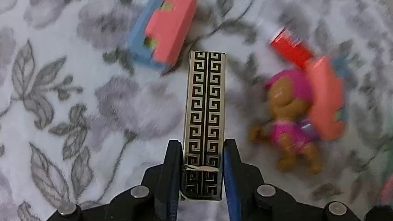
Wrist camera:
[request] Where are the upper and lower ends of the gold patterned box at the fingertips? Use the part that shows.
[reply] <209, 51> and <200, 199>
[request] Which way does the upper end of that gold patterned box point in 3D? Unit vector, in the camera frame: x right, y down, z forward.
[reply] (0.07, -0.99, 0.13)
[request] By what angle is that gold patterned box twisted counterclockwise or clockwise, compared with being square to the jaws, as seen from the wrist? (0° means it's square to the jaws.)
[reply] CW by 4°.
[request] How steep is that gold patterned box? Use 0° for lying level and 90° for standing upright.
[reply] 6°.
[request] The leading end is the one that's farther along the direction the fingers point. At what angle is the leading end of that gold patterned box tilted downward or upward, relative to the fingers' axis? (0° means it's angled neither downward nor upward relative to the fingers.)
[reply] Up by 61°.
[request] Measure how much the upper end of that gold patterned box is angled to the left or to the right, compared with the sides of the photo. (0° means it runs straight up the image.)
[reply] Right by 3°.
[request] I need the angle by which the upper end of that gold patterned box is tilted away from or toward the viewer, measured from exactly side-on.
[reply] Away by 5°.
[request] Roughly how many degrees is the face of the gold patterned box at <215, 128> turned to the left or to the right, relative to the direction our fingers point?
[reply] Right by 2°.
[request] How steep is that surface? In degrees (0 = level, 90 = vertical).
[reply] 9°.
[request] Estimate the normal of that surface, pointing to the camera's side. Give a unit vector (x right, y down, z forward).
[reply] (0.03, -0.13, -0.99)
